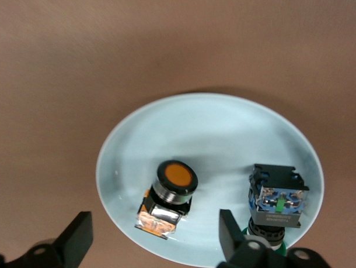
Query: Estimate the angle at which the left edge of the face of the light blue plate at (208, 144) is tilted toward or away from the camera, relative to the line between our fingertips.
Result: 8° away
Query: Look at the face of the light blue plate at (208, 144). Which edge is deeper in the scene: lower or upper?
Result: Lower
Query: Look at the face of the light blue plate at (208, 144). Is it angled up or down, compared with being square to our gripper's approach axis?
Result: Down
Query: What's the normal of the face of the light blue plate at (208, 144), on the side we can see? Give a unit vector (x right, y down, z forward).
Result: (-0.11, 0.47, -0.88)
